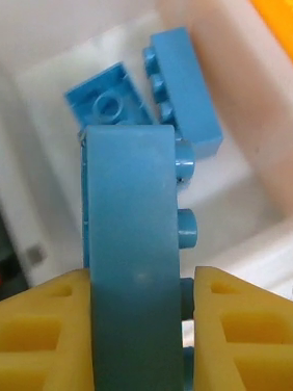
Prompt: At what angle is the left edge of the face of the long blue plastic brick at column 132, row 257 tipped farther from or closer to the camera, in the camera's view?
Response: 1 degree closer to the camera

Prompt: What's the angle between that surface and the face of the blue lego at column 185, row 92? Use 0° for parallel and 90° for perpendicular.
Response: 10 degrees

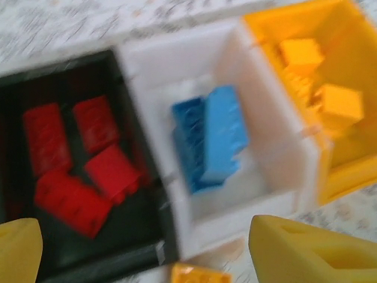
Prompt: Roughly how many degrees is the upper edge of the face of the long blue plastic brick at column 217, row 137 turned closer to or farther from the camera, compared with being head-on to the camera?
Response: 20 degrees farther from the camera

